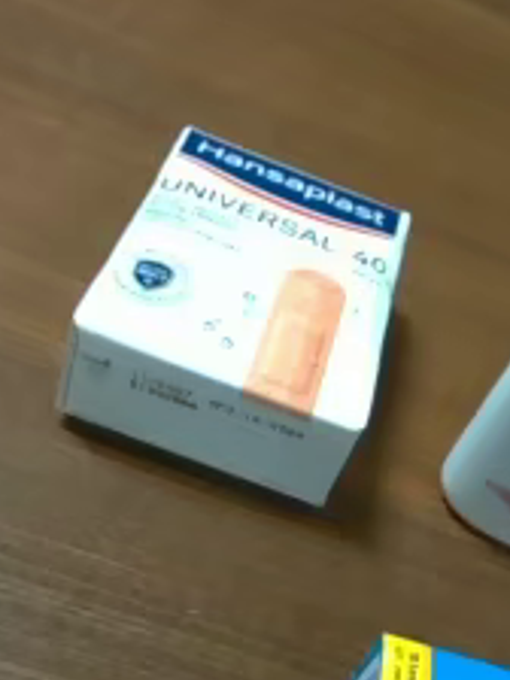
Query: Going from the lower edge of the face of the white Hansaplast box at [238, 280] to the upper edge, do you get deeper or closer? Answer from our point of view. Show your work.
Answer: Normal (right, down, forward): [0.25, -0.70, -0.67]
Result: deeper
